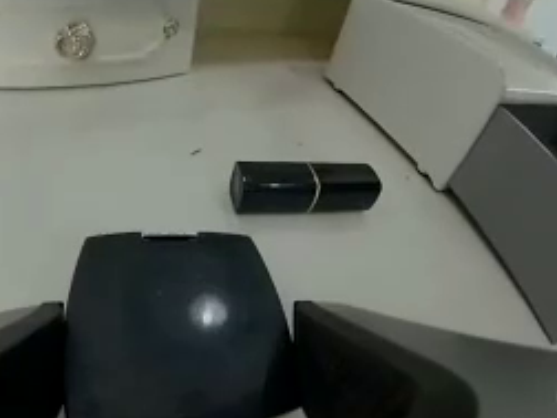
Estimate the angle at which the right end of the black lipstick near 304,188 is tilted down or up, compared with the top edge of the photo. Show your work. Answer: Ends: right 381,189; left 230,186
Result: down by 1 degree
